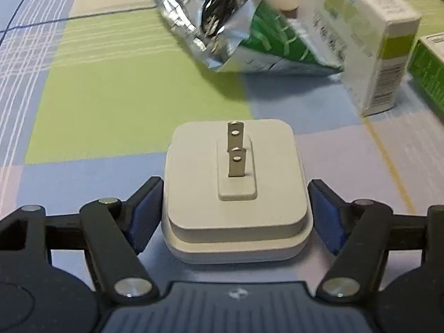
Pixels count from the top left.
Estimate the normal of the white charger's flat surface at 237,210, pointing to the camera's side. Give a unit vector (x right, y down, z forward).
(0.00, -0.55, -0.84)

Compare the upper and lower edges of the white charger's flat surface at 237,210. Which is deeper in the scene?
upper

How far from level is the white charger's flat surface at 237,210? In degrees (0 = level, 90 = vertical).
2 degrees

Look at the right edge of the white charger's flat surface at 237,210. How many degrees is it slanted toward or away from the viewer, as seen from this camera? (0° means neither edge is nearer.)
away by 2 degrees

